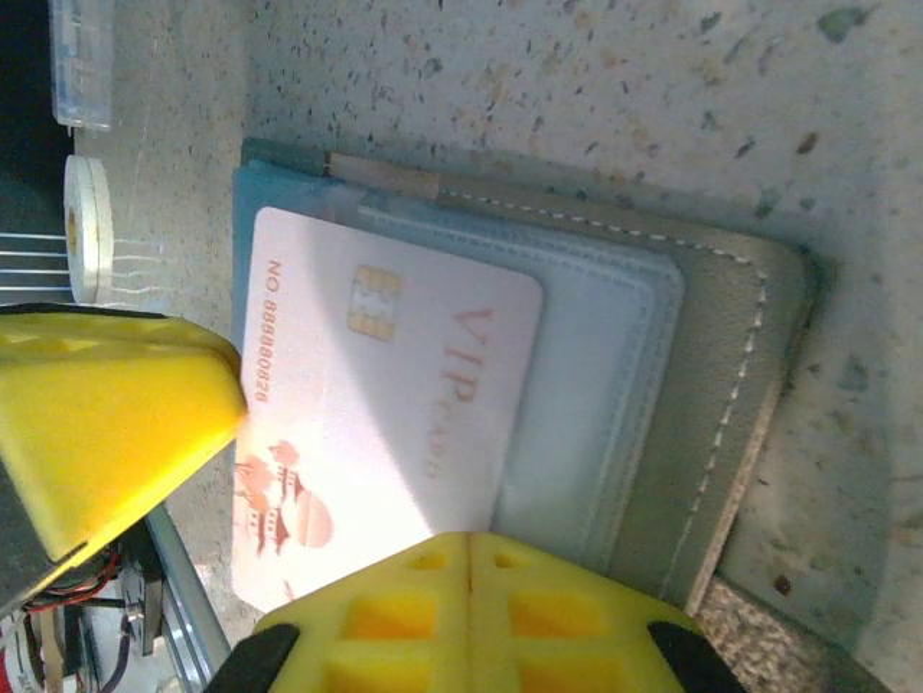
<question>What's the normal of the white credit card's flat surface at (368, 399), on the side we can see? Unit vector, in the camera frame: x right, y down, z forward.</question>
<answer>[-0.48, 0.15, -0.86]</answer>
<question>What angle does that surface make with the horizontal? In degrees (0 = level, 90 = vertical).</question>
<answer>22°</answer>
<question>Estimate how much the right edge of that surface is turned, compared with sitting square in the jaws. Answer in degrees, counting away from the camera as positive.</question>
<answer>-28</answer>
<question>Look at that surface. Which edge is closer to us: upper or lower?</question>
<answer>Upper</answer>
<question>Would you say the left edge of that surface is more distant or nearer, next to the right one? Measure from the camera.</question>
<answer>More distant</answer>
